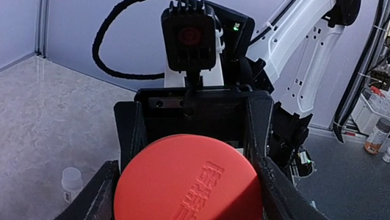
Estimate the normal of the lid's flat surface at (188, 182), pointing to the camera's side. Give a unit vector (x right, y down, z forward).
[0.03, -0.19, -0.98]
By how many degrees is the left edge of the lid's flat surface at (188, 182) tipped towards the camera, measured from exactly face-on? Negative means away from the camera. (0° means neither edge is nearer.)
0
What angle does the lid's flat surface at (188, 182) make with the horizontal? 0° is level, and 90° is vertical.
48 degrees.
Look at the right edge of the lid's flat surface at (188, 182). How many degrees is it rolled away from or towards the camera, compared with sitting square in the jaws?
0 degrees.
